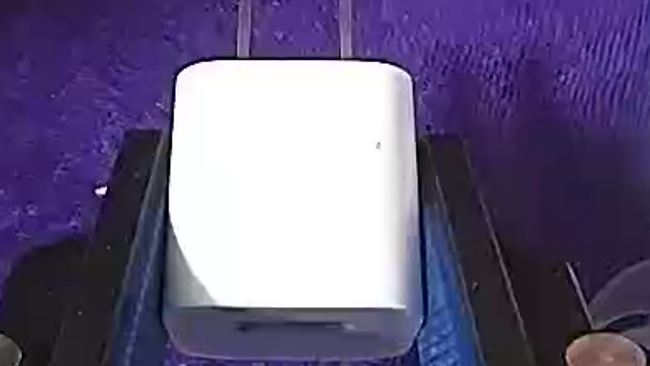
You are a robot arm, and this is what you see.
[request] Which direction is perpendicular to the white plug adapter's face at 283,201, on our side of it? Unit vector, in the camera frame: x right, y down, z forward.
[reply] (-0.08, -0.34, -0.94)
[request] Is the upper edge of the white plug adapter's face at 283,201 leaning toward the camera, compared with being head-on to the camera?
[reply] no
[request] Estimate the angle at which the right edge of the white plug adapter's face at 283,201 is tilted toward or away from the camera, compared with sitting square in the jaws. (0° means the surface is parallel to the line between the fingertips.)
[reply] toward by 6 degrees
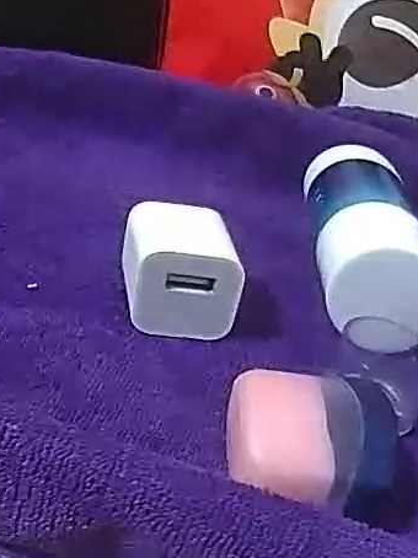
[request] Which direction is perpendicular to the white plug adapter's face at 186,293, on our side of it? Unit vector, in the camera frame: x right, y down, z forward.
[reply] (0.12, 0.43, -0.90)
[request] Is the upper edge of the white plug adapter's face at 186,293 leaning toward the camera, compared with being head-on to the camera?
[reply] yes
